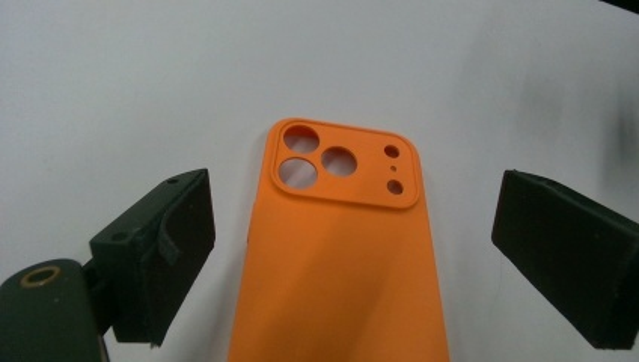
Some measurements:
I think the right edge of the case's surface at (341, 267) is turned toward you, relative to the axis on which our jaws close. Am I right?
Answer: no
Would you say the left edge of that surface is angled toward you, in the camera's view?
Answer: yes
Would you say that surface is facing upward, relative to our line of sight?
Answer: yes
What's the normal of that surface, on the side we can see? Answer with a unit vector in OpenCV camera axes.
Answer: (0.16, -0.53, -0.84)
